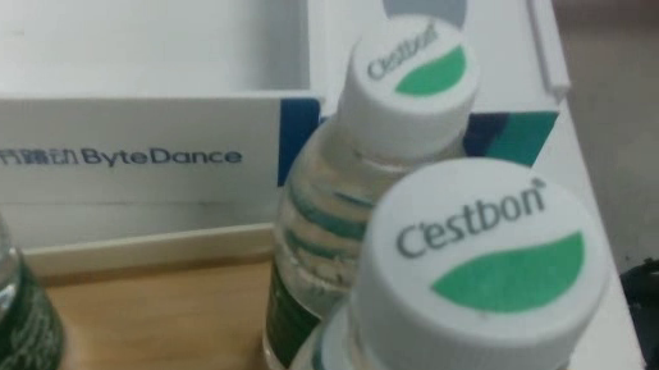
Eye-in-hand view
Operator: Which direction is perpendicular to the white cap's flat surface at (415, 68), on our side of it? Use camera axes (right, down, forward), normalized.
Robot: [0.08, -0.51, -0.86]
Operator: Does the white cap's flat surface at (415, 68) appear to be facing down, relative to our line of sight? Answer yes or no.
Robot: No.
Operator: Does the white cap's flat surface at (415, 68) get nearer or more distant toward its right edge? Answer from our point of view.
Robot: More distant.
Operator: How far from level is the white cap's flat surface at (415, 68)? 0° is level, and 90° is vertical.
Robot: 5°.
